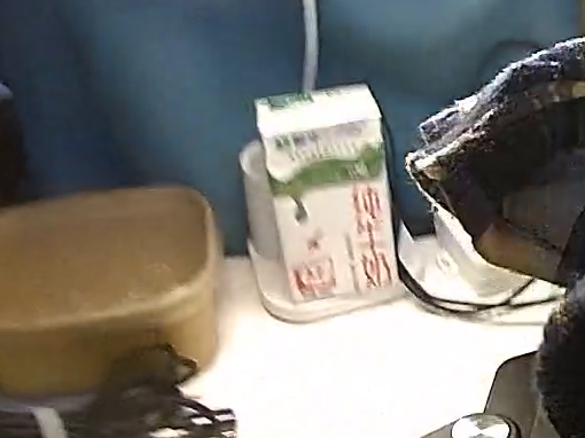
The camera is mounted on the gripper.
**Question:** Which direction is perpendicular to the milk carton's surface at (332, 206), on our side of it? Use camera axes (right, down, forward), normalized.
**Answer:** [0.08, 0.46, -0.88]

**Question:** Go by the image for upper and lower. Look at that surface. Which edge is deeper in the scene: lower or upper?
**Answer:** The lower edge

